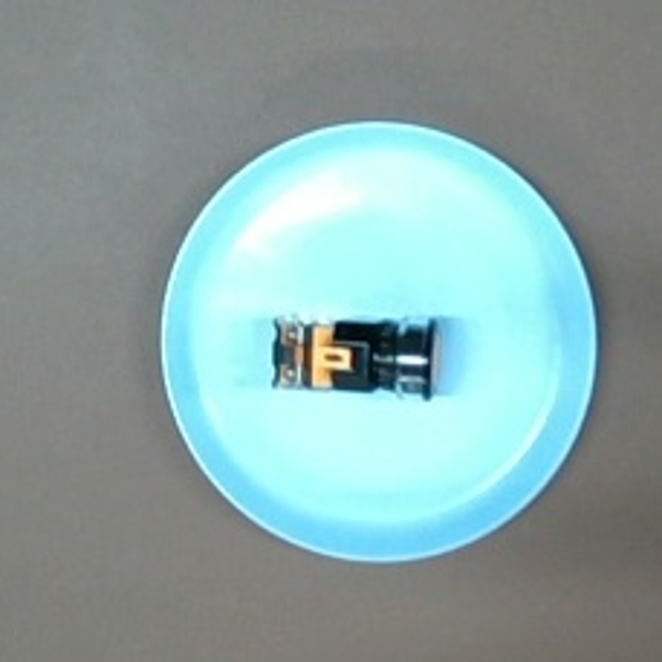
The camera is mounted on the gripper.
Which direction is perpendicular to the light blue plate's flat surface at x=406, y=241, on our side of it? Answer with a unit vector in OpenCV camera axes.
[-0.10, 0.11, -0.99]
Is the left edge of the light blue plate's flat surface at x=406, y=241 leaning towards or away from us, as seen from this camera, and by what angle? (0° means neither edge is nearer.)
2° away
